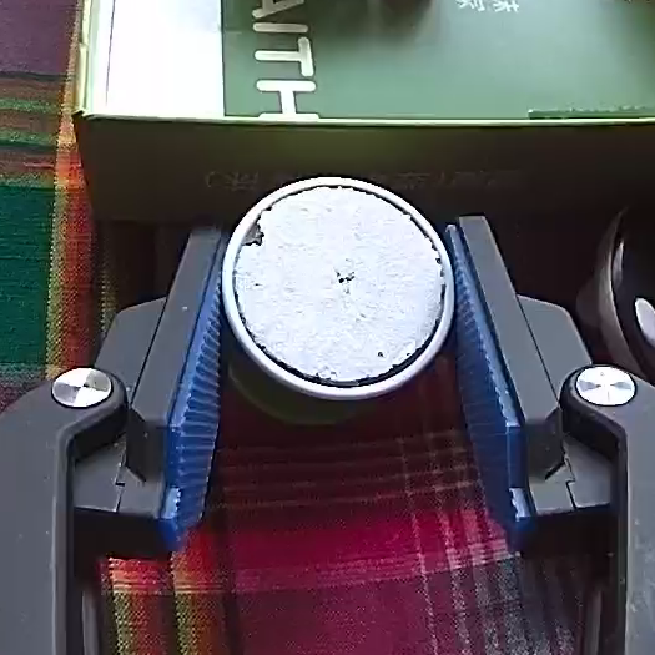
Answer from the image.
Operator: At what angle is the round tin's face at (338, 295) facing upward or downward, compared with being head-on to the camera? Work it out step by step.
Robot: Normal (right, down, forward): x=0.15, y=-0.35, z=-0.92
Result: upward by 23 degrees
